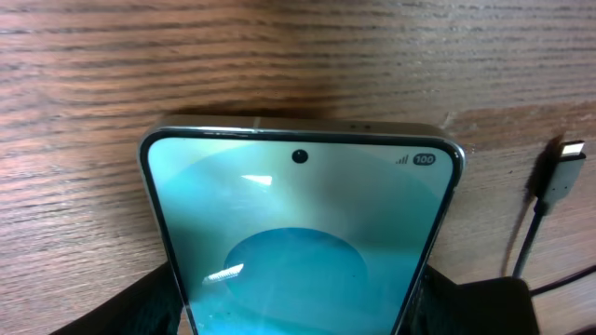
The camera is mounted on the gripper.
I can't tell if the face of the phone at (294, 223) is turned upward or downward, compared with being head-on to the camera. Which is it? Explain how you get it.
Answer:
Normal (right, down, forward): [-0.01, 0.53, -0.85]
Result: downward
